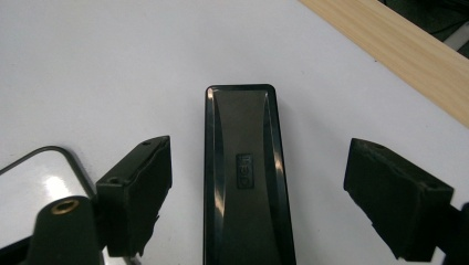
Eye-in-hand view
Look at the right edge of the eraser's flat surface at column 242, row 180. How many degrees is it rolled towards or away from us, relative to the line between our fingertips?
Towards us by 1 degree
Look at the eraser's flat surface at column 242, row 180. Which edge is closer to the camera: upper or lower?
The lower edge
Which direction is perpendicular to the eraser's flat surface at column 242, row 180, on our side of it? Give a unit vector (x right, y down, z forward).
[-0.01, -0.39, -0.92]
